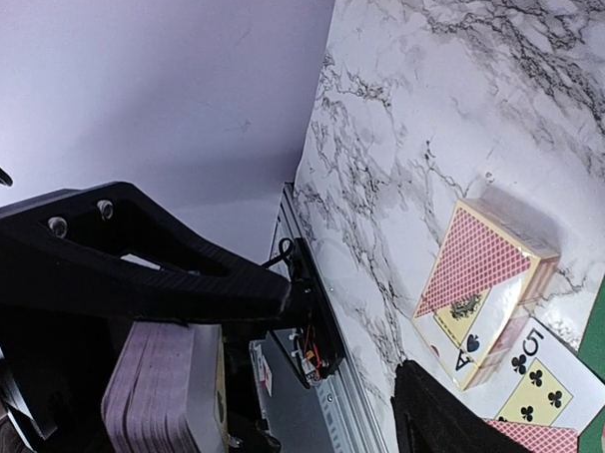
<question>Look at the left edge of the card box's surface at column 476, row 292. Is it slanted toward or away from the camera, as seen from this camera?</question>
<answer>away</answer>
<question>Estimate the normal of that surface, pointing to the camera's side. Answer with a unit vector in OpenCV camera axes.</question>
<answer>(-0.95, -0.01, -0.32)</answer>
